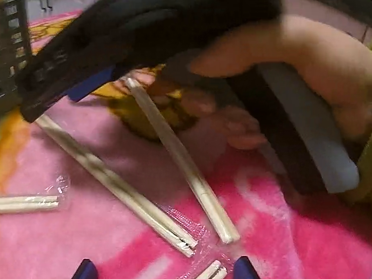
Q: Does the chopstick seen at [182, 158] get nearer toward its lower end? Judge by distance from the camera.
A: Yes
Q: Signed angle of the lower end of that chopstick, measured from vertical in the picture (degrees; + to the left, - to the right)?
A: -32
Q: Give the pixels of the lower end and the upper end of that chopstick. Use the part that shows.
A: [233, 243] and [127, 76]
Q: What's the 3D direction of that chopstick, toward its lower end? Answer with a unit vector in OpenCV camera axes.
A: (0.41, 0.59, -0.70)
